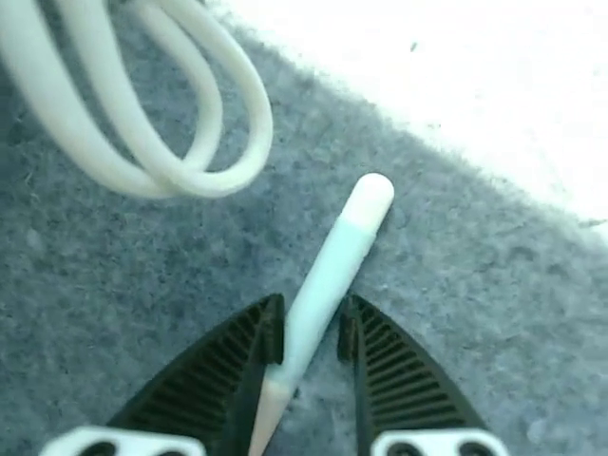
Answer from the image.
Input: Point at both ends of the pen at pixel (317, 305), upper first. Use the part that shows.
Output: (378, 173) and (248, 454)
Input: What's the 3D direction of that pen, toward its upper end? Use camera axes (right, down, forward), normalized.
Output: (0.41, -0.91, -0.08)
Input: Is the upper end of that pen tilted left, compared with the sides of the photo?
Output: no
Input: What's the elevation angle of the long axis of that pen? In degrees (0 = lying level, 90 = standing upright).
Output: 1 deg
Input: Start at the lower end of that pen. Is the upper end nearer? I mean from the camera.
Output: yes
